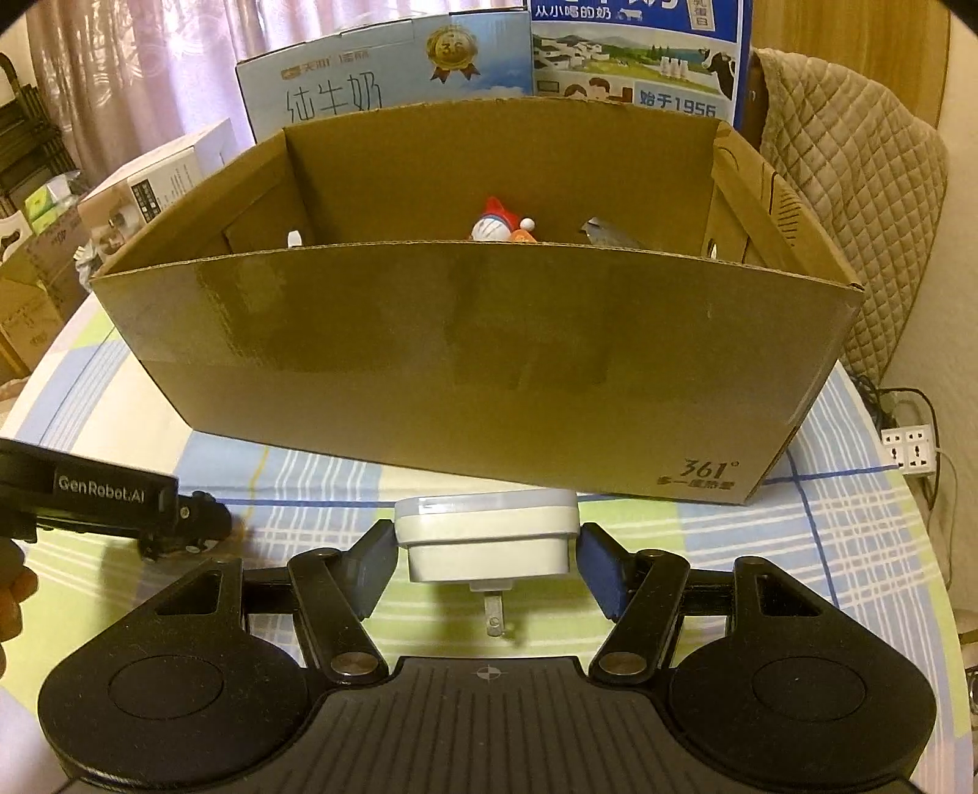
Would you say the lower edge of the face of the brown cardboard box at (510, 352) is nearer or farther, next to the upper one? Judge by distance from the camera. farther
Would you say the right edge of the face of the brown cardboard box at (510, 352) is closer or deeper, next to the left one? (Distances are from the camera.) closer
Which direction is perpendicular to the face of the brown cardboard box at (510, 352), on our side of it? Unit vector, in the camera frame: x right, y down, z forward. [-0.19, 0.75, -0.63]
